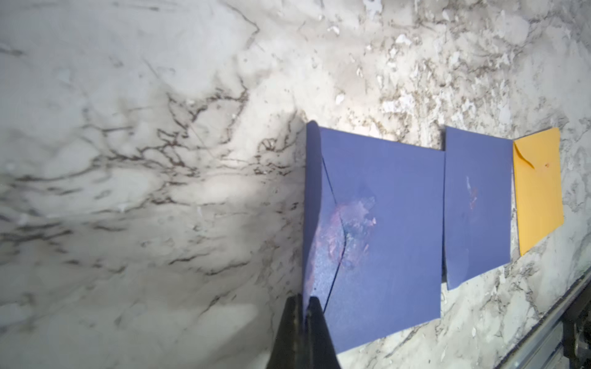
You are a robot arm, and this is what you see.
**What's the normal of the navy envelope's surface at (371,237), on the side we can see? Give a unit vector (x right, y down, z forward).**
(0.43, -0.02, -0.90)

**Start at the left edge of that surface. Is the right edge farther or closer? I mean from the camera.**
farther

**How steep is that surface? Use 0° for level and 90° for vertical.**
1°

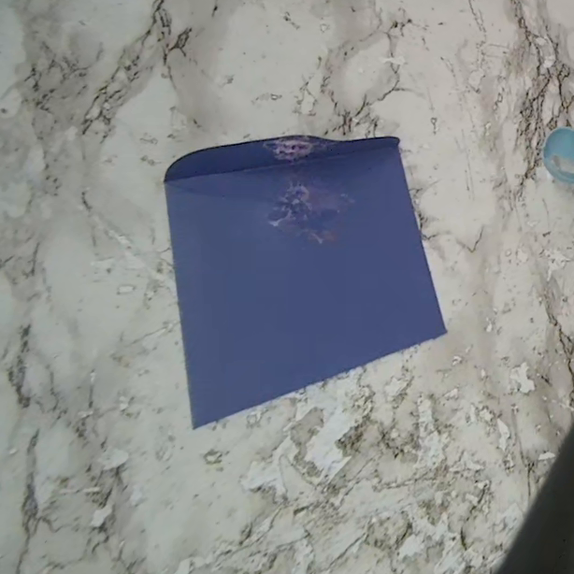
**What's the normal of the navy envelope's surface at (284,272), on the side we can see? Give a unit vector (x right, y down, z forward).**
(0.11, -0.29, -0.95)

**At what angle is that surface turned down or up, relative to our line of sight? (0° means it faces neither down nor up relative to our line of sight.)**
18° up

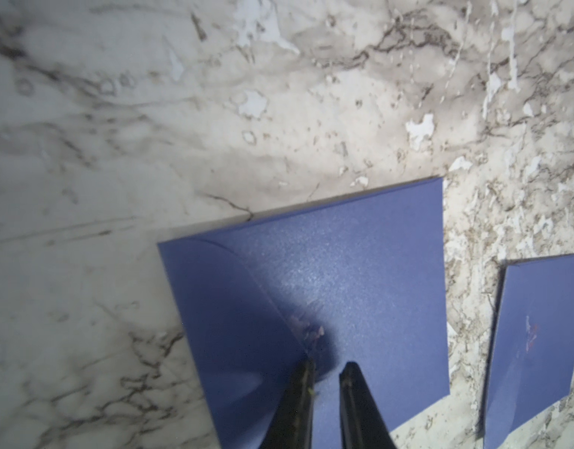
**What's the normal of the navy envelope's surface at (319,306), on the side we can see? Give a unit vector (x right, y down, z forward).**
(0.28, 0.12, -0.95)

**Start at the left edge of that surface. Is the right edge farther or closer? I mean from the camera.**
farther

